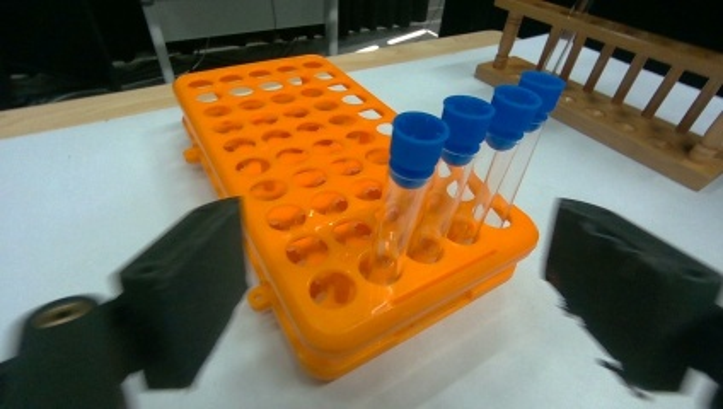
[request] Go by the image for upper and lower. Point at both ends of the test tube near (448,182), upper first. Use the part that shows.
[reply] (476,98) and (421,261)
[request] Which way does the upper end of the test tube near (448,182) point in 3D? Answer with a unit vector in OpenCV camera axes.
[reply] x=0.08, y=-0.68, z=-0.73
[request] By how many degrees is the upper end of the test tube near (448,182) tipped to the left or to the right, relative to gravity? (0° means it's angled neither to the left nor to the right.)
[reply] 2° to the right
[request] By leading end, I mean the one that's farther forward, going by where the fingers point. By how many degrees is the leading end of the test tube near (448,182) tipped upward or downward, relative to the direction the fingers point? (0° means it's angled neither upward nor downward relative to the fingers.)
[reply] 61° downward
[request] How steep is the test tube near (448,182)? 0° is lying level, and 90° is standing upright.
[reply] 86°
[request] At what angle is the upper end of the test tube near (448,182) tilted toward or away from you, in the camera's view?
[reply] 43° toward me
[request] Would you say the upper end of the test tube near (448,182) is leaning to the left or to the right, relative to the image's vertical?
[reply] to the right
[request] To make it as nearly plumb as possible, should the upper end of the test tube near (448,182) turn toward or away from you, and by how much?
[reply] turn it 4° away from me
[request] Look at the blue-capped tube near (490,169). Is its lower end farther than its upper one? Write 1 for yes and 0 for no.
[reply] 1
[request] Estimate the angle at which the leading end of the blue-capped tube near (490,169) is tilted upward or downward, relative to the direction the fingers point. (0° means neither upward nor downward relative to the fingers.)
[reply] 62° downward
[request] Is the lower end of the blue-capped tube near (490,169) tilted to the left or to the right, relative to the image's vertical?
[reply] to the left
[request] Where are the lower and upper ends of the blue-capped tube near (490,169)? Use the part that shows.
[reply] (460,243) and (523,87)
